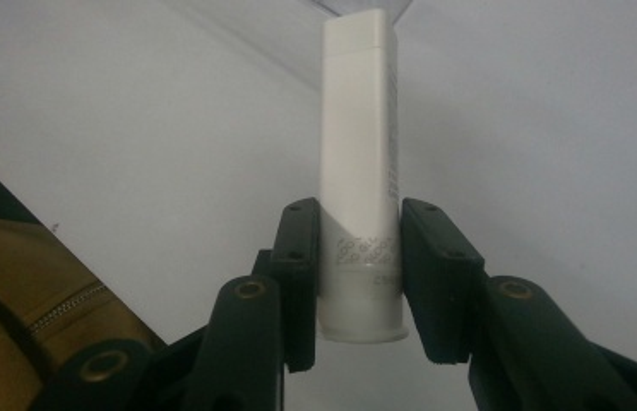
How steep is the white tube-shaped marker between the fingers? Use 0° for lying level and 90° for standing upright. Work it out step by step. Ends: upper x=355, y=10; lower x=361, y=342
Axis, lower to upper (right, down, forward): x=-0.01, y=-0.99, z=0.10
Up: x=-0.11, y=-0.15, z=-0.98
Result: 3 degrees.
